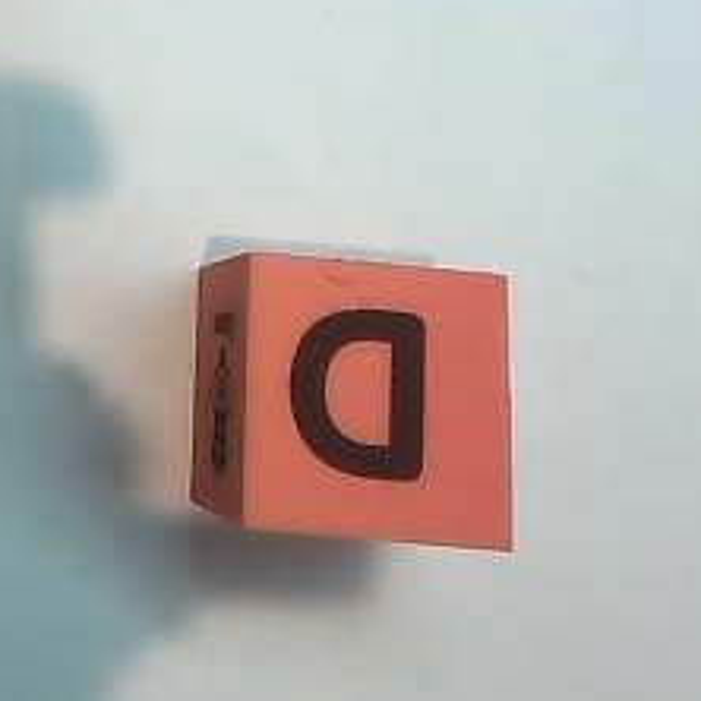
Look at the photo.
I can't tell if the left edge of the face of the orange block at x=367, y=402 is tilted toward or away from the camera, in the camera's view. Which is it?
Toward the camera.
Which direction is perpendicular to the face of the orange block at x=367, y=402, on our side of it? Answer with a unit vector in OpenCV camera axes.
[0.28, -0.02, -0.96]
